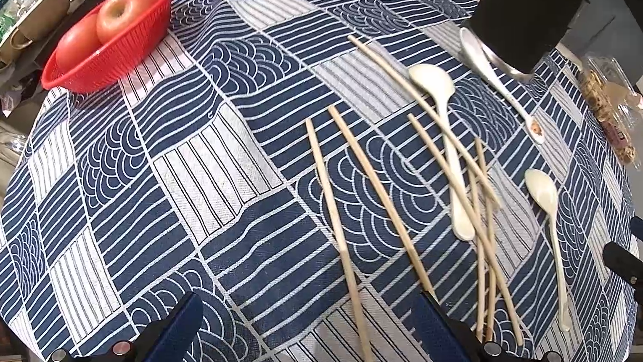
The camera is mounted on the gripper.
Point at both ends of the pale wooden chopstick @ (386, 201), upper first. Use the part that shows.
(329, 105) and (433, 301)
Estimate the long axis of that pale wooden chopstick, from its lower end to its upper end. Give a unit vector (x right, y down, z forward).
[-0.43, -0.84, 0.31]
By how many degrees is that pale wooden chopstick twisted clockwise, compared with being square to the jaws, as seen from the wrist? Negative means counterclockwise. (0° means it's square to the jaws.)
-28
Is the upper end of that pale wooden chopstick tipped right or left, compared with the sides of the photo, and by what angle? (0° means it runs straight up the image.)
Left by 28 degrees.
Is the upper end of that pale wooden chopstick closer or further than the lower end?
Further.
